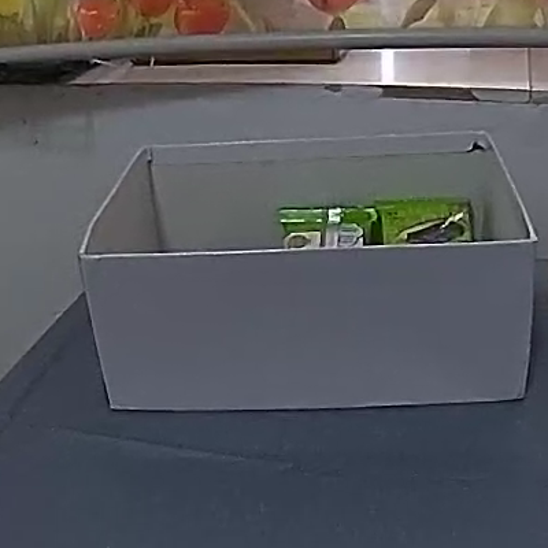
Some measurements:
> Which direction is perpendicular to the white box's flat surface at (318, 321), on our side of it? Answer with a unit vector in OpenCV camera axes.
[-0.06, 0.48, -0.87]
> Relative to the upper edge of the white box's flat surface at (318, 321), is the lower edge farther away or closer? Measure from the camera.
farther away
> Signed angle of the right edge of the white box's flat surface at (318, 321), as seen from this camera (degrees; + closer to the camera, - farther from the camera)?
1
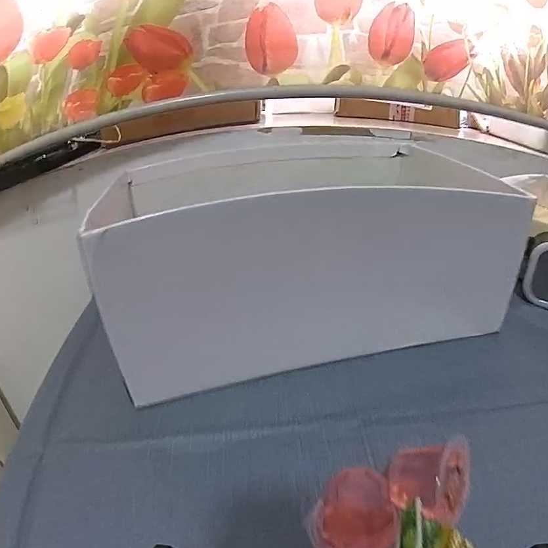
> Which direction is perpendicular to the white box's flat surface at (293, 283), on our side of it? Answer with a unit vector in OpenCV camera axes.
[0.22, 0.42, -0.88]
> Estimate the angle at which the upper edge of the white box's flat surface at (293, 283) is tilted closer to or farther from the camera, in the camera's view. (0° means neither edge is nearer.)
27 deg closer
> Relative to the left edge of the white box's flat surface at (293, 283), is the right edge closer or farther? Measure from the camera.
farther
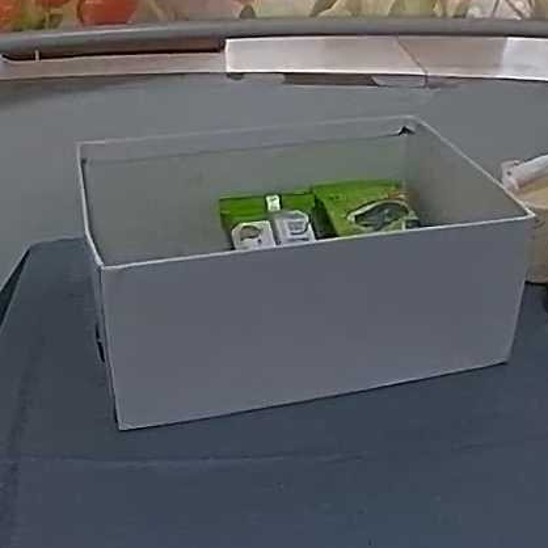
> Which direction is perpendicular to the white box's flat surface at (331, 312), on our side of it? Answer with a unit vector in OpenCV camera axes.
[0.28, 0.50, -0.82]
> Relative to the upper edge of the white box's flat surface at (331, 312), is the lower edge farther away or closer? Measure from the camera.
farther away
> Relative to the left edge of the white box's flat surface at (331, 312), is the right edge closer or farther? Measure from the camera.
farther
